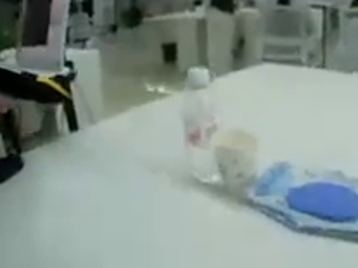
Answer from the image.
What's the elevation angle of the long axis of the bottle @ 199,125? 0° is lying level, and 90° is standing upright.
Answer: 80°
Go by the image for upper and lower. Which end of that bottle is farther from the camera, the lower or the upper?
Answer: the lower end
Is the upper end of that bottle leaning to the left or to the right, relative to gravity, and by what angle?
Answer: 4° to the right
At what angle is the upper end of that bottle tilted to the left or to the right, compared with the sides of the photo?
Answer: 3° to the left
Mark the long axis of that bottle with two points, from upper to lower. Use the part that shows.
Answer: 197,68 and 203,183
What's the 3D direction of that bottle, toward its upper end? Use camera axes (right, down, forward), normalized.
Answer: x=-0.07, y=-0.97, z=-0.22
